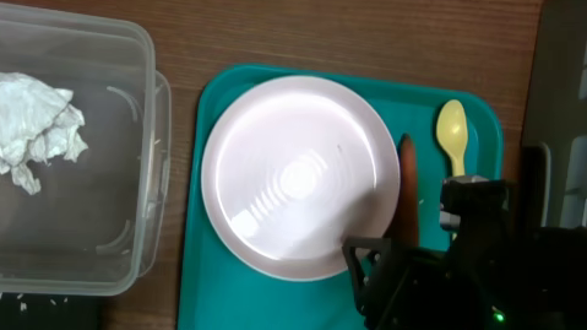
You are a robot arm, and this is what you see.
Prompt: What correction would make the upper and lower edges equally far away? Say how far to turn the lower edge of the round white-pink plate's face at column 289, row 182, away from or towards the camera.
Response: turn it away from the camera by 2°

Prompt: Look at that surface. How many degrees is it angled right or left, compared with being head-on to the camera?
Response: right by 15°

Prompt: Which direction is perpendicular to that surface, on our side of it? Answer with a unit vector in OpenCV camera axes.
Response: [0.26, -0.08, -0.96]

